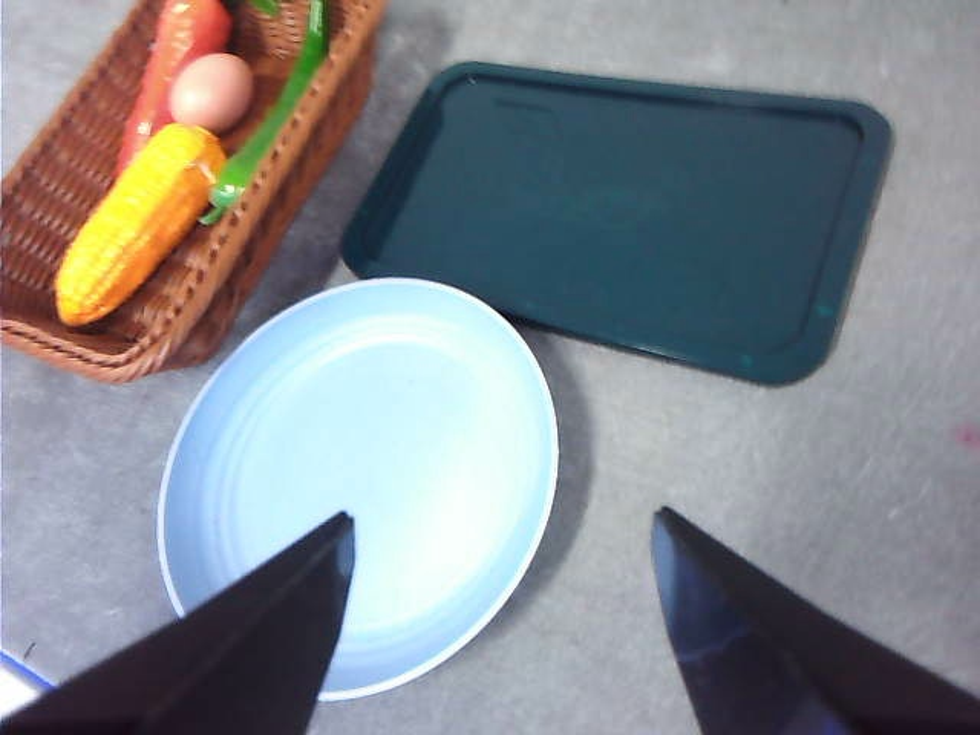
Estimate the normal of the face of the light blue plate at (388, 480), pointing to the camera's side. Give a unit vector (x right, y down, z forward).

(-0.28, -0.42, -0.86)

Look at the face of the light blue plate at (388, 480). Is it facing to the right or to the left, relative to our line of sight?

left

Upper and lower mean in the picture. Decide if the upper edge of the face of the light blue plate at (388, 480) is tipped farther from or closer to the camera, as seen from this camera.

farther

